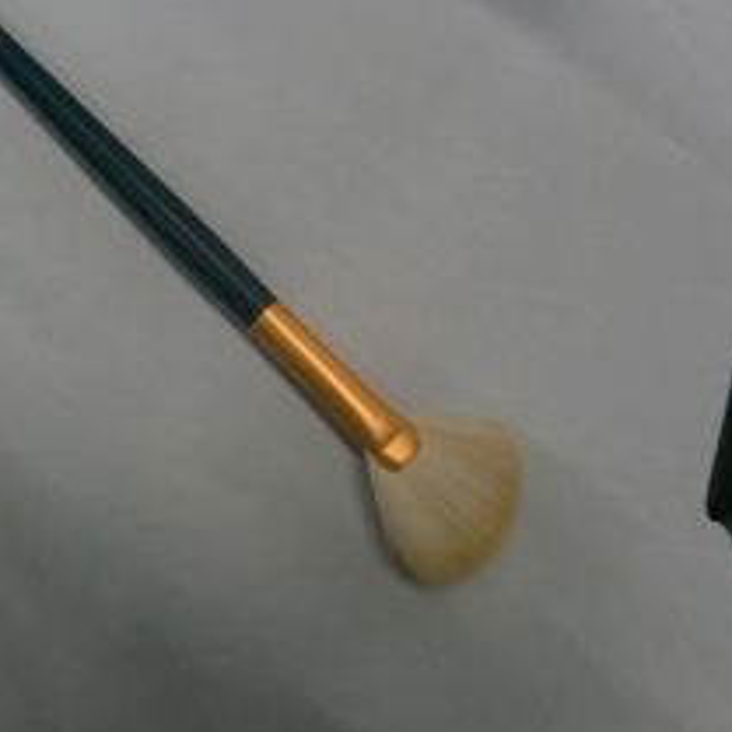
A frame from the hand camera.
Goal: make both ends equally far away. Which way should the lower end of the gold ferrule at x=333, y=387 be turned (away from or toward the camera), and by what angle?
Turn it 1 deg toward the camera

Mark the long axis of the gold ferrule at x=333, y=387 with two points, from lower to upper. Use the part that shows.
x=407, y=461 and x=261, y=315

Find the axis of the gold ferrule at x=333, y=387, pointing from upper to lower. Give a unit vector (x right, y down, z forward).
(0.71, 0.71, 0.03)

